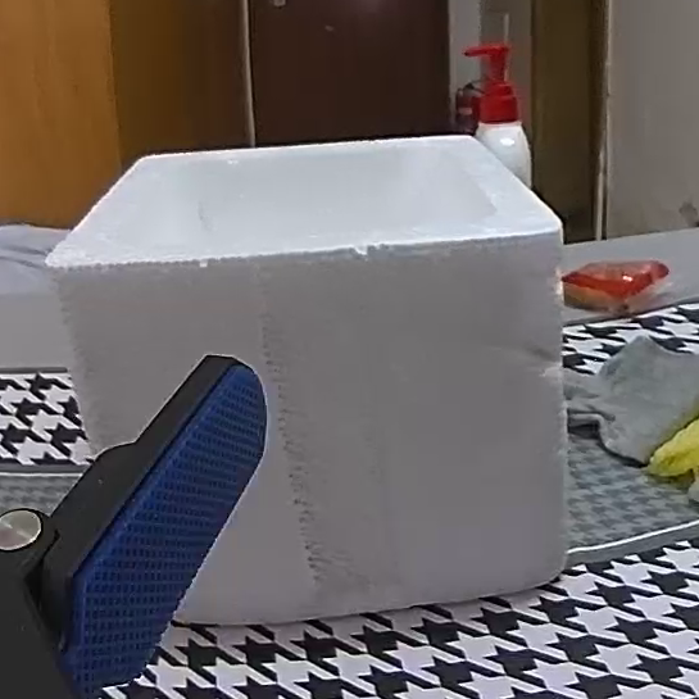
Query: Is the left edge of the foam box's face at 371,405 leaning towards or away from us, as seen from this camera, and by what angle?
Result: towards by 6°
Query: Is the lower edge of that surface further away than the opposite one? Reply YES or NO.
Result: YES
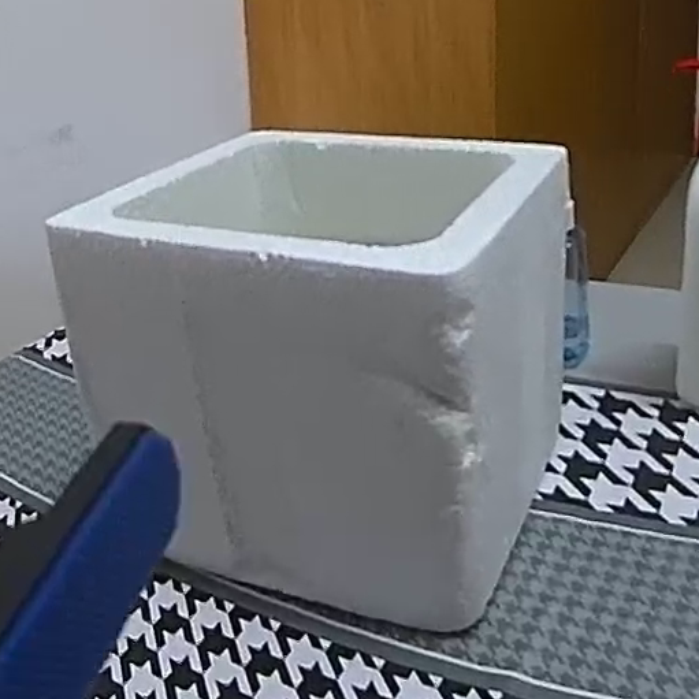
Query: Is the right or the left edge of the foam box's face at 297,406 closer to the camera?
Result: right
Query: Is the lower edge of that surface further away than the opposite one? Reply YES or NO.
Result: YES
